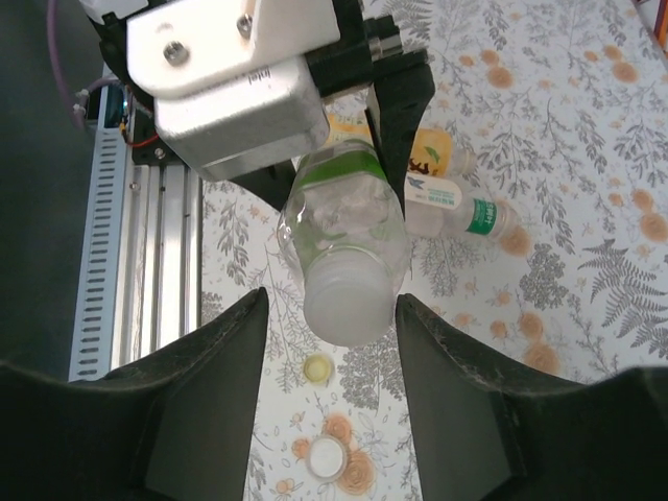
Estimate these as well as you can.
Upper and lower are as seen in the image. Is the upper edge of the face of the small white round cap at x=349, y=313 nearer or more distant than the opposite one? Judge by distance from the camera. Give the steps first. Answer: Normal (right, down, forward): [-0.01, 0.44, -0.90]
Result: nearer
